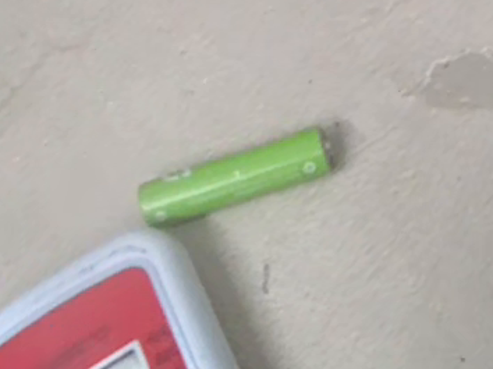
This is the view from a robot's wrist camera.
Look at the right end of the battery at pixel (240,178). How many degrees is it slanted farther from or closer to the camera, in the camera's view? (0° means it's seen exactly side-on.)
13 degrees closer
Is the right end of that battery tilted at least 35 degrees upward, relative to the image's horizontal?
Nope
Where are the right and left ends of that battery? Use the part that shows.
(338,146) and (139,211)
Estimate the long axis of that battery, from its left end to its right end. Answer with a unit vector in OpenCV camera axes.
x=0.93, y=-0.28, z=-0.22
